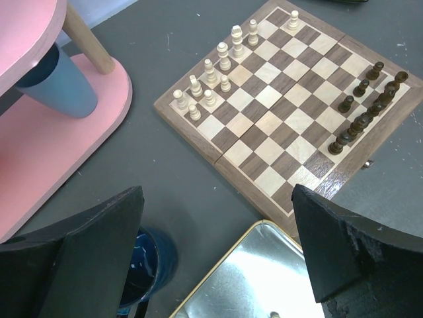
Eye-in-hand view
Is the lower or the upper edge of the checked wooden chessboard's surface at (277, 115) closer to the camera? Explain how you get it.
Normal (right, down, forward): [-0.15, -0.31, -0.94]
Result: lower
